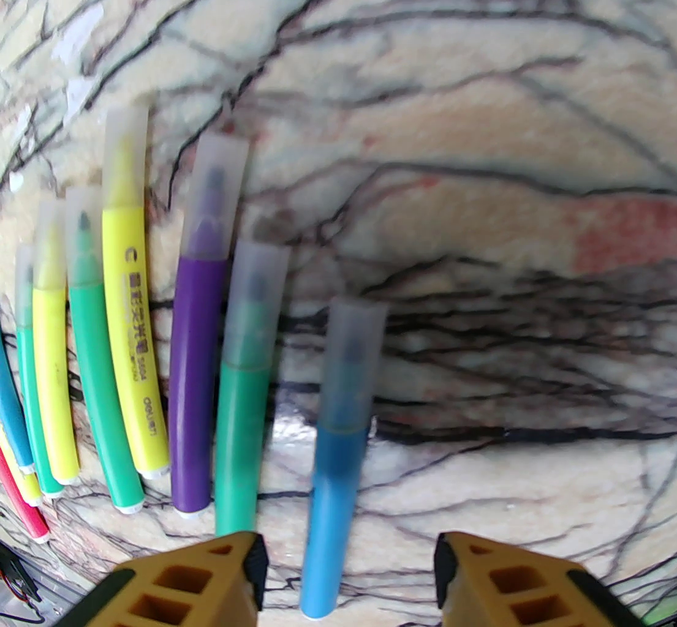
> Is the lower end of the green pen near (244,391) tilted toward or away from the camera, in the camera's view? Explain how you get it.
Ends: lower (234,538); upper (263,242)
Axis, upper to lower (right, down, forward): [-0.18, 0.96, 0.20]
Result: Away
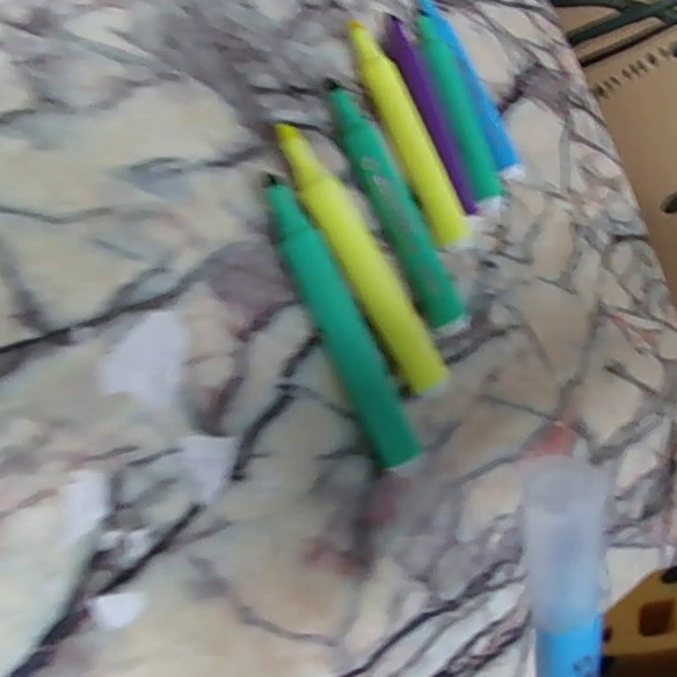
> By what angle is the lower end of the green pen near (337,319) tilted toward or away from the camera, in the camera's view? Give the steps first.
Ends: lower (407,465); upper (268,173)
Axis, upper to lower (right, down, forward): [0.43, 0.90, 0.11]
Result: Away by 5 deg
